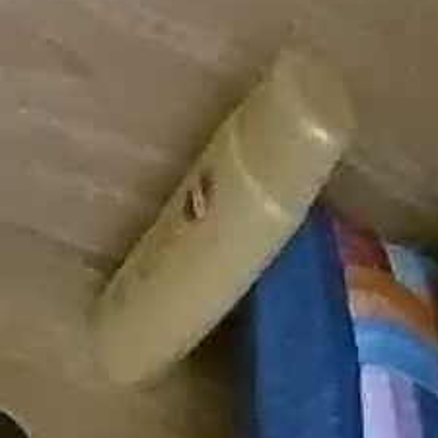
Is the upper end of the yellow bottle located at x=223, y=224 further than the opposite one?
no
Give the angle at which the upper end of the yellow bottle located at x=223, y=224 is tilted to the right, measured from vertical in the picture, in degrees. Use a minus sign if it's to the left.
37
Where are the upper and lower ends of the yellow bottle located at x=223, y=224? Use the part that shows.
x=334, y=69 and x=102, y=371
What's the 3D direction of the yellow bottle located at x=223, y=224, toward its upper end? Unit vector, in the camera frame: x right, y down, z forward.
x=0.55, y=-0.67, z=-0.51
